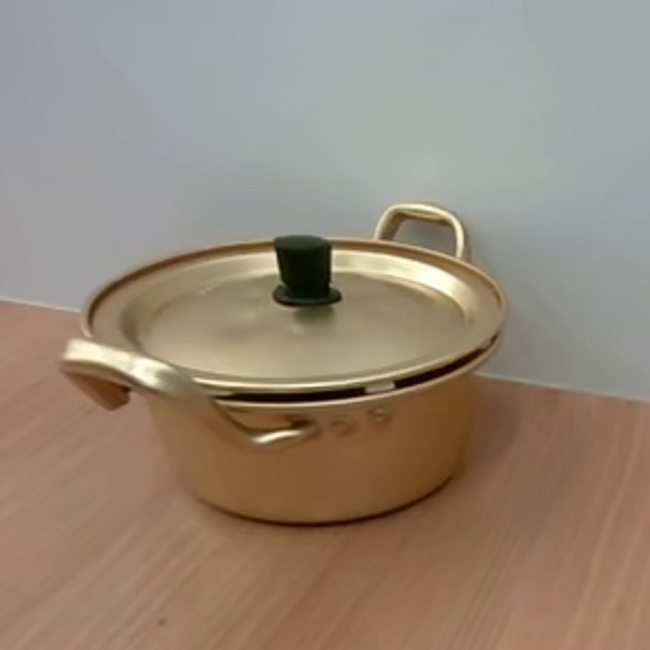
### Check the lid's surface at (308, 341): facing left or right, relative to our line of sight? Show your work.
Normal (right, down, forward): (-0.08, -0.93, -0.35)
Result: Left

